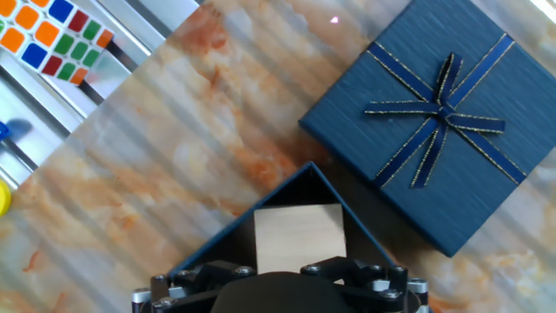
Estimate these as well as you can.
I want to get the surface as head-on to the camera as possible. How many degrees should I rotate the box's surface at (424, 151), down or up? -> Turn it 1° down.
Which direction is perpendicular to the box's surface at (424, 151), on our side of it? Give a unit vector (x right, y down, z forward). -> x=-0.03, y=-0.01, z=-1.00
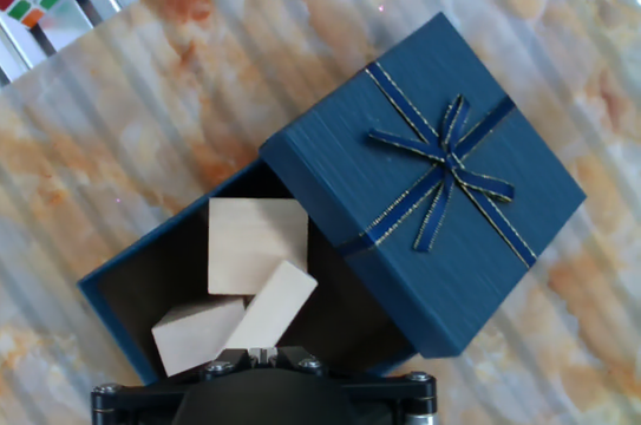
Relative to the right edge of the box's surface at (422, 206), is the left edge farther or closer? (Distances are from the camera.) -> Closer.
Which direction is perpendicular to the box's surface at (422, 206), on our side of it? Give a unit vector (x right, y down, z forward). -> x=0.40, y=-0.25, z=-0.88
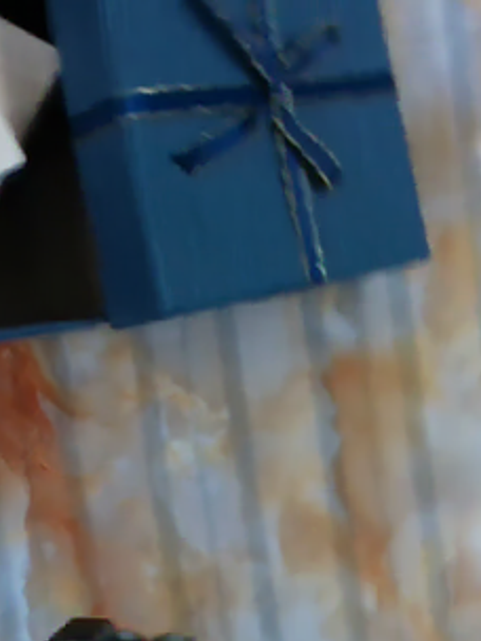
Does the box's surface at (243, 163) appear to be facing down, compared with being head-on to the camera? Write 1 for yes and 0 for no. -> 0
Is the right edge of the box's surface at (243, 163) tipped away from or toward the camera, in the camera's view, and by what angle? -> 42° away from the camera.
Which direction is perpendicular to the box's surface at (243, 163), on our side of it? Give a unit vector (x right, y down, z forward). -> x=0.65, y=-0.12, z=-0.75
